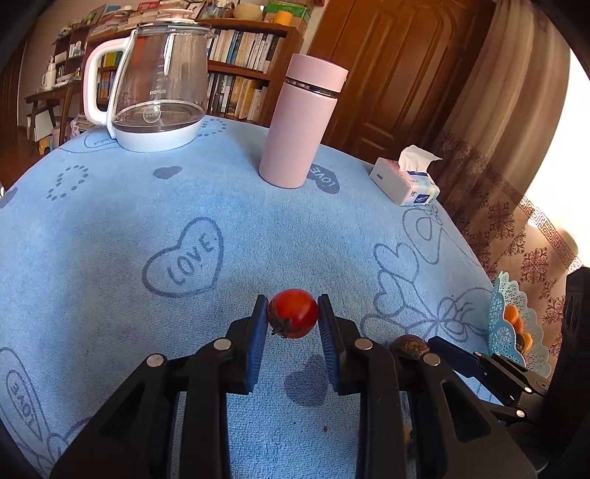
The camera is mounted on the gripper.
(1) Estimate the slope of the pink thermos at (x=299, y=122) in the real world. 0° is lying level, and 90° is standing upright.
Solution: 86°
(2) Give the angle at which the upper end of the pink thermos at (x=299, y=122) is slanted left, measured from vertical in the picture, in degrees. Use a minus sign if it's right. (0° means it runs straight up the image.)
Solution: -16
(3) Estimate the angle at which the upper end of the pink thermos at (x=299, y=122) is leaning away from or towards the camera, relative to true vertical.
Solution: 1° towards the camera
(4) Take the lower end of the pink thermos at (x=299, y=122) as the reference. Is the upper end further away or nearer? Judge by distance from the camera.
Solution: Nearer
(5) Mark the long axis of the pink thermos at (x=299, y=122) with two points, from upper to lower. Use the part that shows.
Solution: (x=318, y=58) and (x=281, y=188)
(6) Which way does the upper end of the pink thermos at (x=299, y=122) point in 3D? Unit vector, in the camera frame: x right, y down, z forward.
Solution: x=0.25, y=-0.68, z=-0.69
